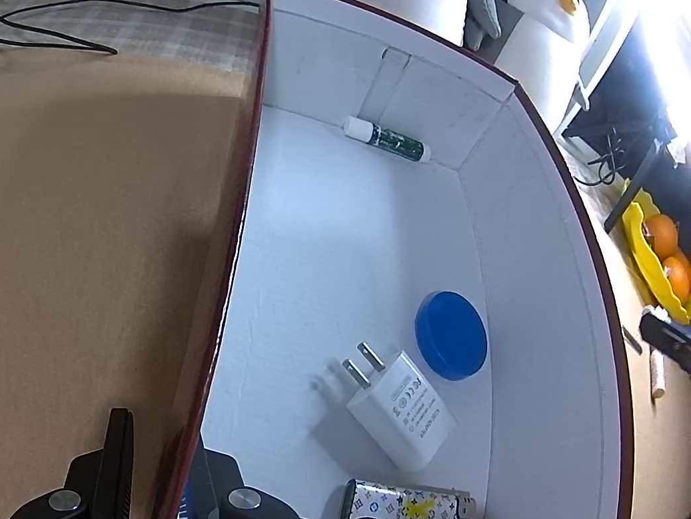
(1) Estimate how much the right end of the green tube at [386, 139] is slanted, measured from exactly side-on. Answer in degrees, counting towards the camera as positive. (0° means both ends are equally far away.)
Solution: -21
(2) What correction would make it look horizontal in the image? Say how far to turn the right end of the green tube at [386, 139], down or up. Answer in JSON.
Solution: {"turn": "up", "degrees": 21}
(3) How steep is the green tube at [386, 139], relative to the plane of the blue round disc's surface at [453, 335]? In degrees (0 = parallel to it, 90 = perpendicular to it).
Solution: 1 deg
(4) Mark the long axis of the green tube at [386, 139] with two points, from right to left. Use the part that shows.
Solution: [429, 157] and [342, 124]
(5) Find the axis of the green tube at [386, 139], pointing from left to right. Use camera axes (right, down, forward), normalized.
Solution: [0.91, 0.25, 0.33]
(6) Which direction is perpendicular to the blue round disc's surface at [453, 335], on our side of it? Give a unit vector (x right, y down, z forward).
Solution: [0.40, -0.50, -0.77]
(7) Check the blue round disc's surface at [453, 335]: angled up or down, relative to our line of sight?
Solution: up
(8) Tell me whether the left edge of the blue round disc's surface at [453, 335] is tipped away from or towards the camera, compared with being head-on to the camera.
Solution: towards
